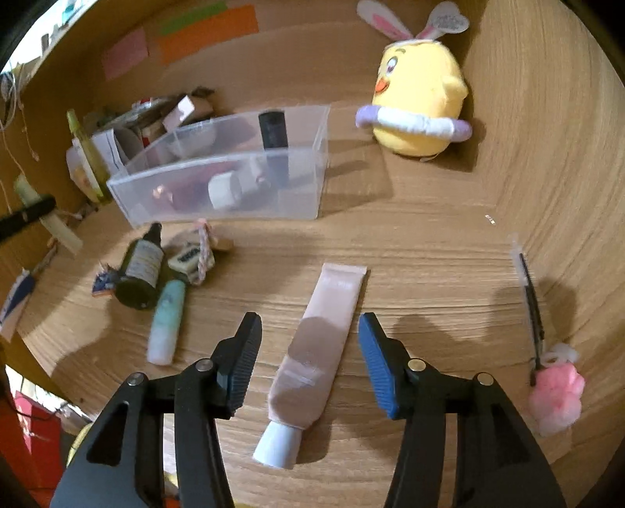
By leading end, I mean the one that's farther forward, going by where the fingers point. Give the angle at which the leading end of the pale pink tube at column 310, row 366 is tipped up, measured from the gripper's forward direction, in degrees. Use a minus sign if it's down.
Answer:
31
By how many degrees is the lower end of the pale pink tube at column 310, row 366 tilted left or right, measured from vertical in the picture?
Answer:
20° left
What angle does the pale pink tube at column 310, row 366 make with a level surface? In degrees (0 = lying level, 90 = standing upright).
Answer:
5°
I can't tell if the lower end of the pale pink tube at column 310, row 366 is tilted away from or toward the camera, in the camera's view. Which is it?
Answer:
toward
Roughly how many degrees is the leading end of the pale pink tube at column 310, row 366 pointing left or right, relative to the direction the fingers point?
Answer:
22° right
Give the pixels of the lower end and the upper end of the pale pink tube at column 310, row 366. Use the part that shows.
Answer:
column 269, row 467 and column 346, row 260
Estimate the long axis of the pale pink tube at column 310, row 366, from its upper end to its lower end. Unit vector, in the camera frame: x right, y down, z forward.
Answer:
[-0.31, 0.66, -0.69]
